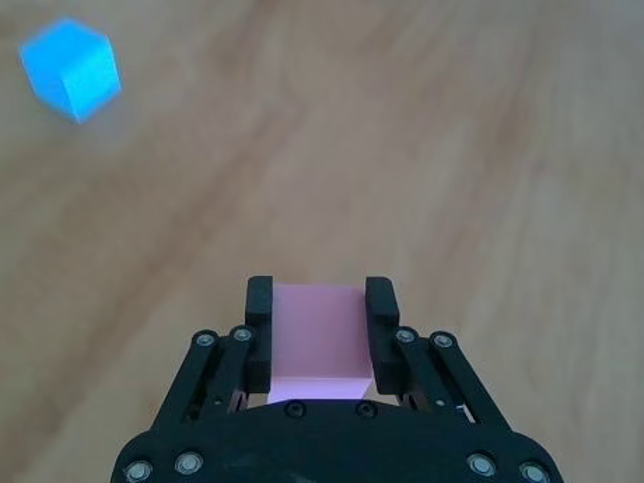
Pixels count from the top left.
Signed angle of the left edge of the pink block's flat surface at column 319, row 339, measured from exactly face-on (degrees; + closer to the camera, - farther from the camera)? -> 7
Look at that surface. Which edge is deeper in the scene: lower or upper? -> upper
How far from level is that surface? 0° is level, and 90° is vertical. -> 3 degrees
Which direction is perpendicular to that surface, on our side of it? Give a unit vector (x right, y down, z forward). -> [0.12, -0.56, -0.82]
